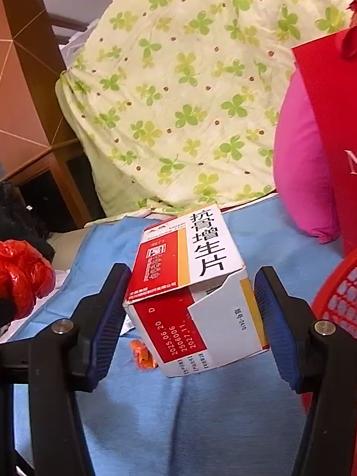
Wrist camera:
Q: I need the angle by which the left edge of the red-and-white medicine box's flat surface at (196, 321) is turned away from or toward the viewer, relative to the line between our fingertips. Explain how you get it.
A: Normal (right, down, forward): x=-0.07, y=0.28, z=-0.96
Line between the fingertips: x=1.00, y=0.01, z=-0.03
Result: 2° away.
